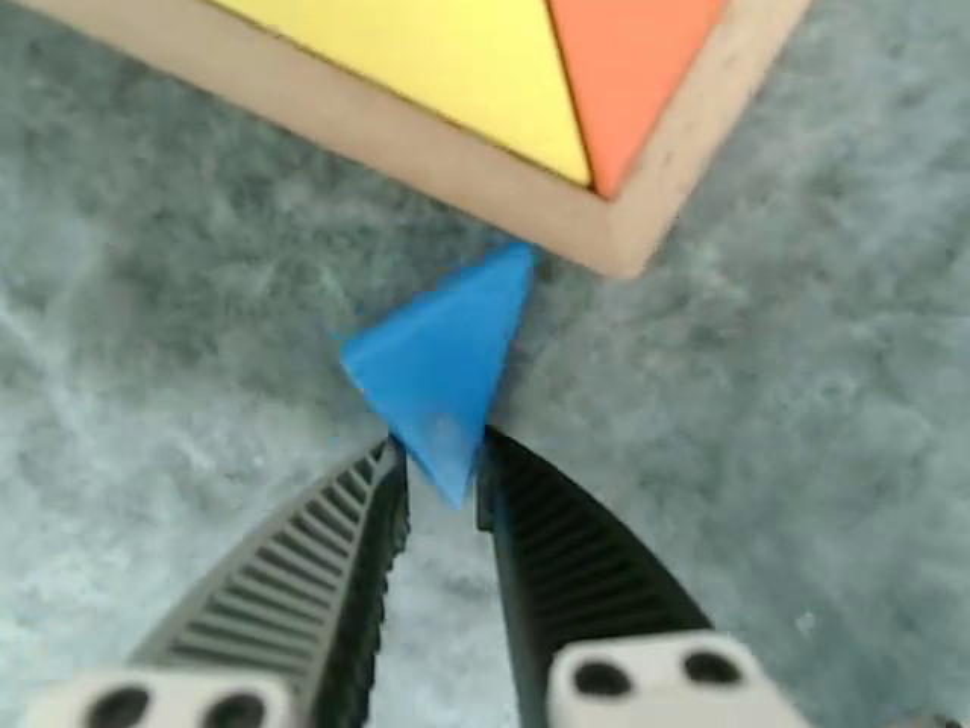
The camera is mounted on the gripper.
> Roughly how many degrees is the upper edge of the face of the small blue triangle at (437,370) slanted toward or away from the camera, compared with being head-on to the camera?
25° toward.
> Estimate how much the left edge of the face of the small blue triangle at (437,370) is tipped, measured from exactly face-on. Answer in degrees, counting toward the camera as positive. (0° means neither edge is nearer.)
4
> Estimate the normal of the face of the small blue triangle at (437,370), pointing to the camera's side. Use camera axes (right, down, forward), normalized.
(0.13, 0.41, -0.90)
